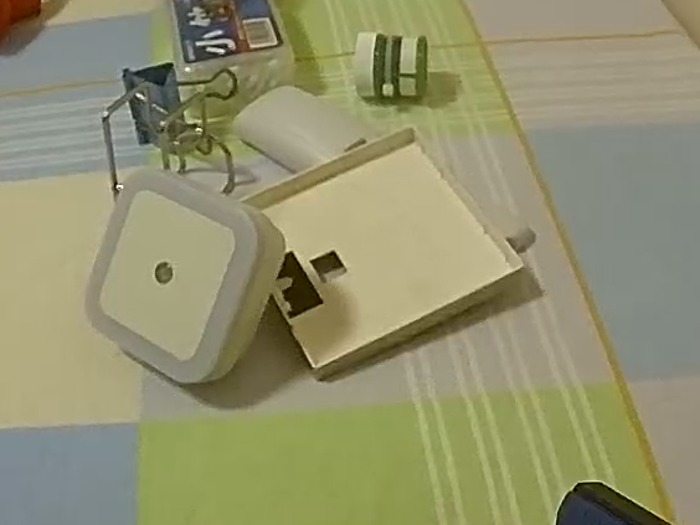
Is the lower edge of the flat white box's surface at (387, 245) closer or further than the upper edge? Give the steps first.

Normal (right, down, forward): [-0.07, -0.60, -0.79]
Result: Closer.

